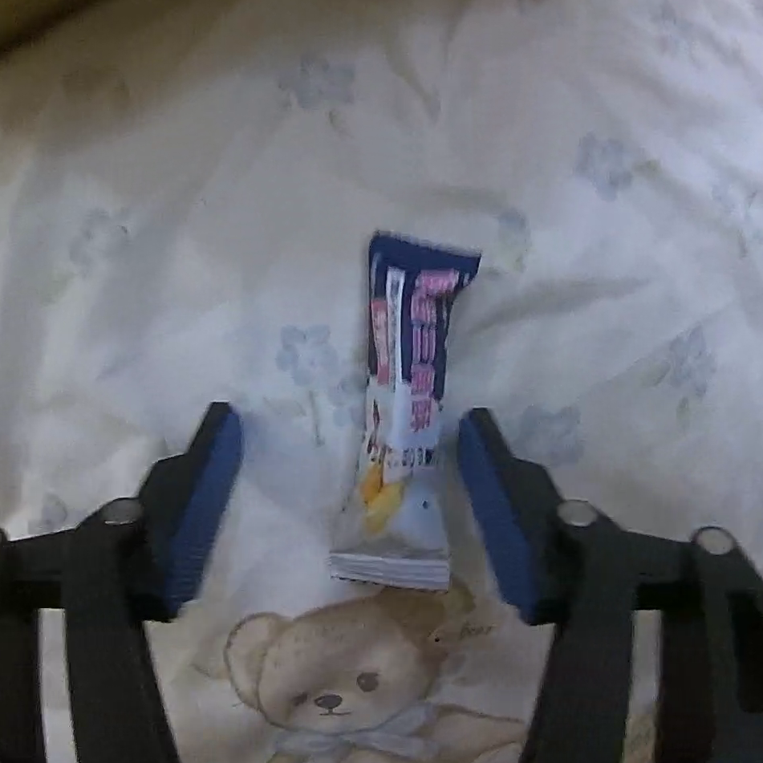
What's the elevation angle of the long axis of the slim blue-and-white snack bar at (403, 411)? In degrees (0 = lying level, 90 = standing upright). 2°
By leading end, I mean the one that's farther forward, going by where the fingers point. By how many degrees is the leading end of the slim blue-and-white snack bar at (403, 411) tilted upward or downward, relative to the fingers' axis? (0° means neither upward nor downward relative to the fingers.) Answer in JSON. {"direction": "up", "degrees": 66}
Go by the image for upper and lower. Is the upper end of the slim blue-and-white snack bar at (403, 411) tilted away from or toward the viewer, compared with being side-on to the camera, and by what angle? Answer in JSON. {"direction": "toward", "degrees": 5}
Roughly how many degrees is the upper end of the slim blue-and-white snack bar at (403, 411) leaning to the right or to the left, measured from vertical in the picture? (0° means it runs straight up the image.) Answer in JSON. {"direction": "right", "degrees": 5}
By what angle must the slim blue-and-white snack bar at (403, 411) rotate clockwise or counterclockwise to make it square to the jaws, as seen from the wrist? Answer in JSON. {"turn": "CCW", "degrees": 5}
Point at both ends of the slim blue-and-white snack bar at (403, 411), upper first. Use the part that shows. (416, 233) and (384, 587)
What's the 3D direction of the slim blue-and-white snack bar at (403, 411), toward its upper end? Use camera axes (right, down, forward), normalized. [0.08, -1.00, -0.02]
